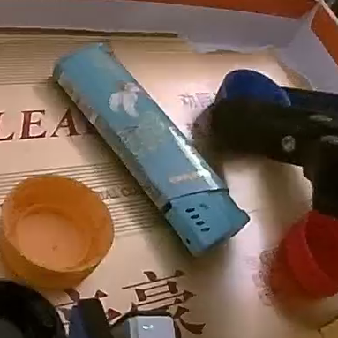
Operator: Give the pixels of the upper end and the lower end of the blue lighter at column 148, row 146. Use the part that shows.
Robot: column 67, row 52 and column 226, row 242
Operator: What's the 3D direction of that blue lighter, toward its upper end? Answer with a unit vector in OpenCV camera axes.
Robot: x=-0.62, y=-0.74, z=0.25
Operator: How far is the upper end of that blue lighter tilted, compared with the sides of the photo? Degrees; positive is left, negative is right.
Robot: 40
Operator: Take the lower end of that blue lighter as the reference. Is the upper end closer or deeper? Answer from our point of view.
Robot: deeper
